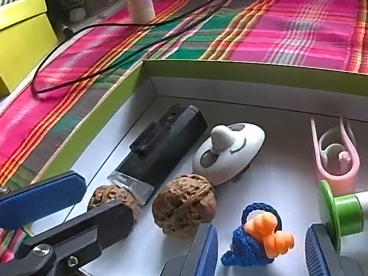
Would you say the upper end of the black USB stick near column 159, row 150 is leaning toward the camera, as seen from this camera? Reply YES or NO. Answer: NO
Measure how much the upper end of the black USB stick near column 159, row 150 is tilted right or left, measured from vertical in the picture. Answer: right by 39°
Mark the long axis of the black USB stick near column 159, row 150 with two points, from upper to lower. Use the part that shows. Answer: column 195, row 107 and column 124, row 195
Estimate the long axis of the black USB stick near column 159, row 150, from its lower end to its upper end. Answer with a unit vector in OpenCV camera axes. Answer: x=0.56, y=-0.70, z=0.45
